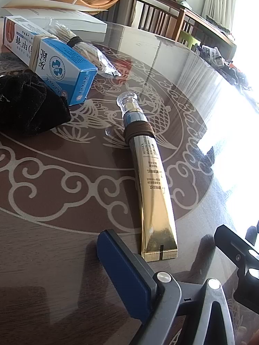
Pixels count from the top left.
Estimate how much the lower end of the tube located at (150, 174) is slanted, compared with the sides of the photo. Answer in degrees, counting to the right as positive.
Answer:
12
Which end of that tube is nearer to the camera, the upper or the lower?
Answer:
lower
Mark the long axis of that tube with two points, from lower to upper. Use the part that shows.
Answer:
(160, 260) and (124, 92)
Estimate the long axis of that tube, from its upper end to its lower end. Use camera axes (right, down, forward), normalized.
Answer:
[0.18, 0.90, -0.40]
